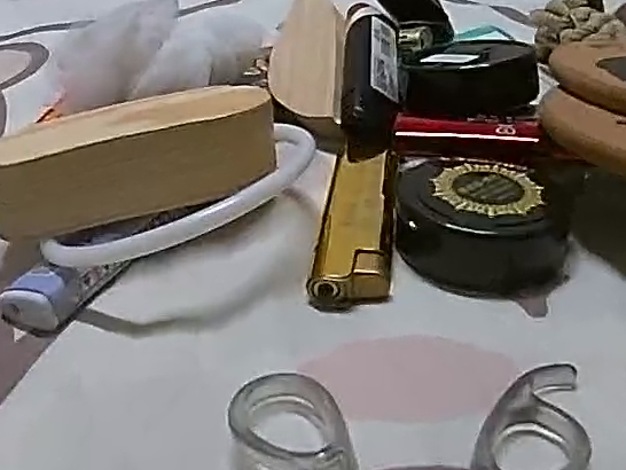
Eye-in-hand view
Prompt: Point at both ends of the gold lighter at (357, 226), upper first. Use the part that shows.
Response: (367, 141) and (347, 311)

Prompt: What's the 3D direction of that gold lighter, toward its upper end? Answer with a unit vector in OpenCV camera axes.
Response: x=0.11, y=-0.56, z=0.82

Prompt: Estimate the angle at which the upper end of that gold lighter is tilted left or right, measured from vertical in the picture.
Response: 7° right

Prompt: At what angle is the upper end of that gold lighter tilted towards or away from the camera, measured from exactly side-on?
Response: 58° away

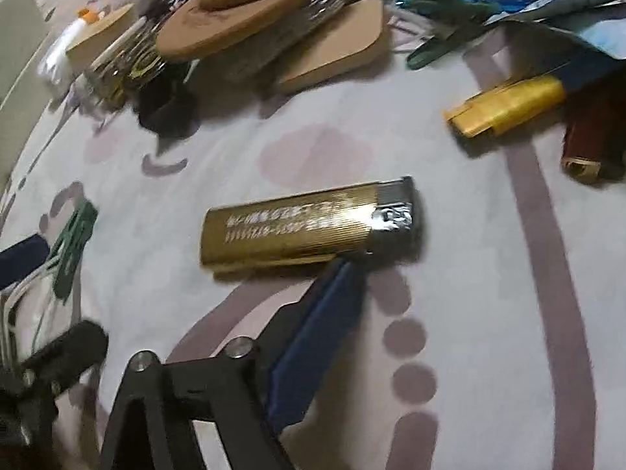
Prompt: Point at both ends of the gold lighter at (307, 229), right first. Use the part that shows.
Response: (419, 210) and (198, 245)

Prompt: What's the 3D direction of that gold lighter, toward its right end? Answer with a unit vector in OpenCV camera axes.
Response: x=0.91, y=-0.15, z=-0.38

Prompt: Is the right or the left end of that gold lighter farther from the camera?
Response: Left

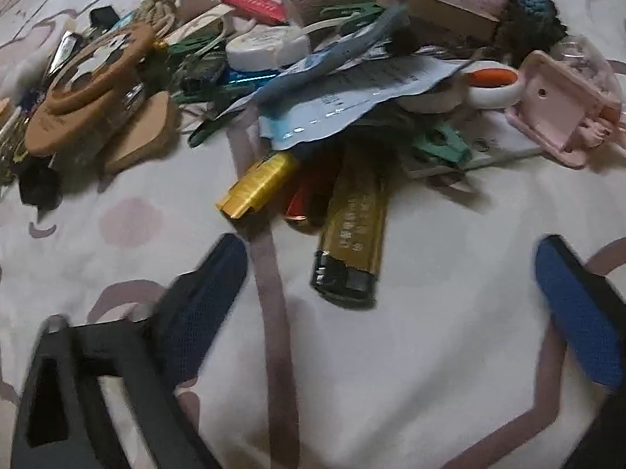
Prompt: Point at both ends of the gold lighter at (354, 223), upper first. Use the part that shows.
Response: (369, 142) and (341, 304)

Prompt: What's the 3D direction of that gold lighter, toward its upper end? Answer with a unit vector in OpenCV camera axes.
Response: x=0.22, y=-0.87, z=0.44

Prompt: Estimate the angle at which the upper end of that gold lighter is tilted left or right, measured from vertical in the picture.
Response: 10° right

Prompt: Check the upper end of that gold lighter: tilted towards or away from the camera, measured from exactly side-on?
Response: Away

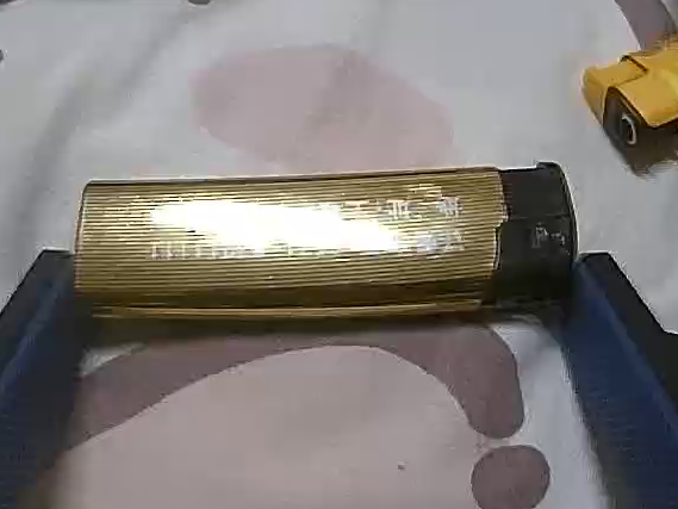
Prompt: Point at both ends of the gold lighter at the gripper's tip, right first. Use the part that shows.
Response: (575, 238) and (74, 250)

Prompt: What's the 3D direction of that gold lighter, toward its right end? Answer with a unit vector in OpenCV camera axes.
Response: x=1.00, y=-0.03, z=0.02

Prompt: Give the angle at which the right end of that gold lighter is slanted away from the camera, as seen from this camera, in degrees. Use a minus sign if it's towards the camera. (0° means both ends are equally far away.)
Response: 0

